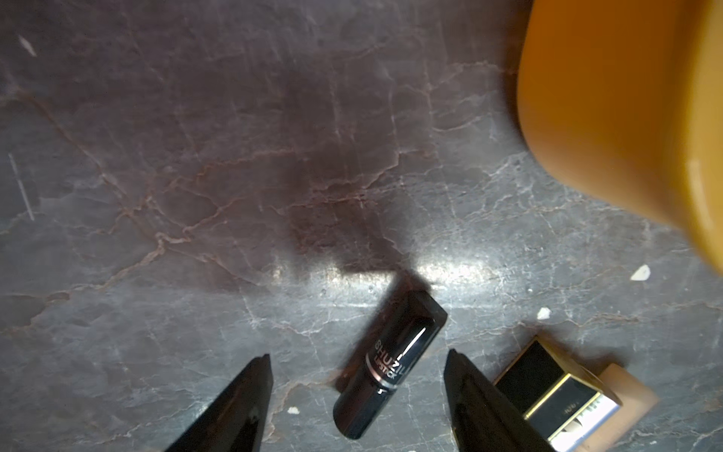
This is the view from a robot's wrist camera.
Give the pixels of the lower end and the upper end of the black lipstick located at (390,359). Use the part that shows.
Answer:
(341,432) and (431,297)
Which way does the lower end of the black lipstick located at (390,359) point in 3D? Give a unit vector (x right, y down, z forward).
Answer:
x=-0.48, y=0.84, z=0.25
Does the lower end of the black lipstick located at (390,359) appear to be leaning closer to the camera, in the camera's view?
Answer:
no
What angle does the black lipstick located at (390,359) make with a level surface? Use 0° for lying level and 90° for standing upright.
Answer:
2°
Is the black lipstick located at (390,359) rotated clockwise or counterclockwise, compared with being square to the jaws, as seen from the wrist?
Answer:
CW
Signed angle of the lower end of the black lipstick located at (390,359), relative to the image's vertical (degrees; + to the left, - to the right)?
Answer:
34
